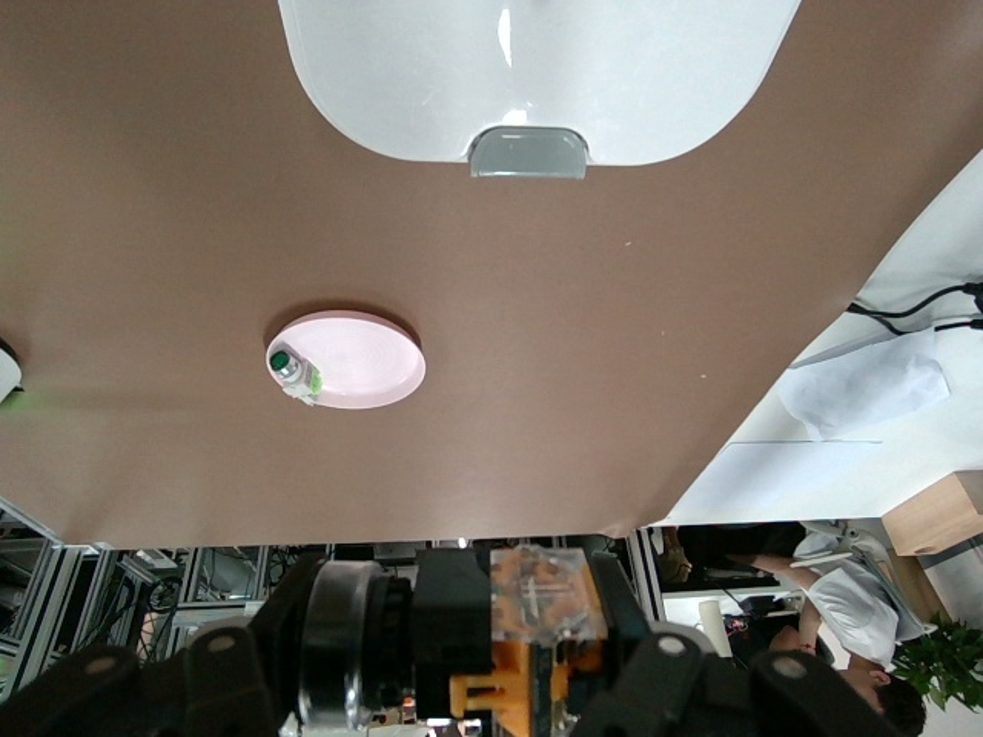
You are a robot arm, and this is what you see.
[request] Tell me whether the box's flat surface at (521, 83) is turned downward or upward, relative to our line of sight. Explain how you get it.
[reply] Normal (right, down, forward): [0.07, 0.81, -0.58]
Result: Down
